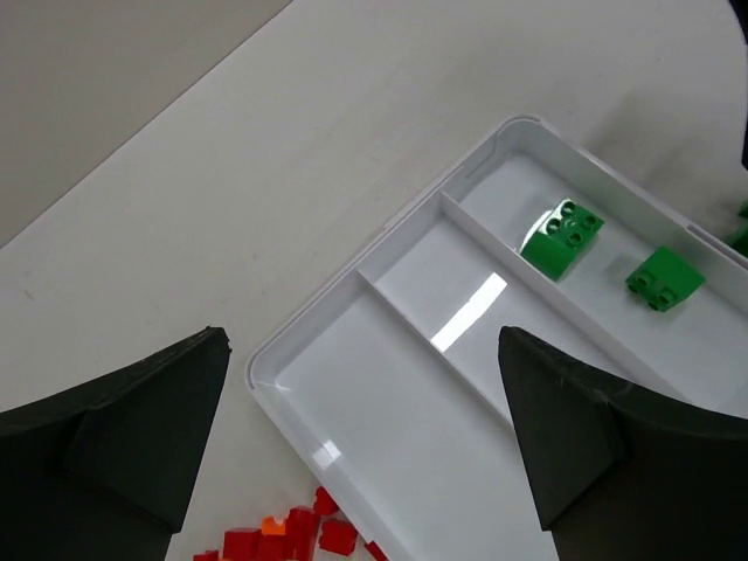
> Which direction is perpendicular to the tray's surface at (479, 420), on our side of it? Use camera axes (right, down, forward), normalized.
(-0.18, -0.32, -0.93)
